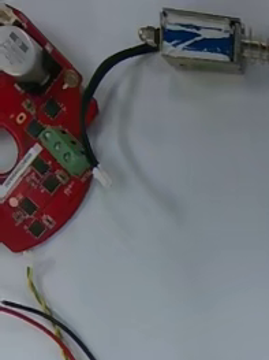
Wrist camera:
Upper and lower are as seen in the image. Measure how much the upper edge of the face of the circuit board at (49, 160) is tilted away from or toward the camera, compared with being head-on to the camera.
9° away from the camera
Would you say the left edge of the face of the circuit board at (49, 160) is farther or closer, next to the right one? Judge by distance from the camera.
farther
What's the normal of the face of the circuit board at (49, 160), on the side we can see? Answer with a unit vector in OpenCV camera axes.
x=-0.23, y=-0.14, z=-0.96
